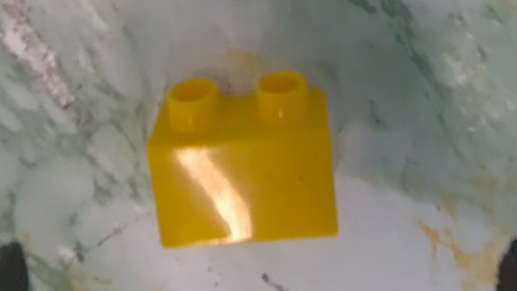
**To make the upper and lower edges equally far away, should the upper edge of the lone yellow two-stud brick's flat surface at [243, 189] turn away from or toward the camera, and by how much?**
turn it away from the camera by 33 degrees

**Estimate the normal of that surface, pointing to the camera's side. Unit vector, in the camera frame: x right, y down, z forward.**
(-0.02, 0.50, -0.86)

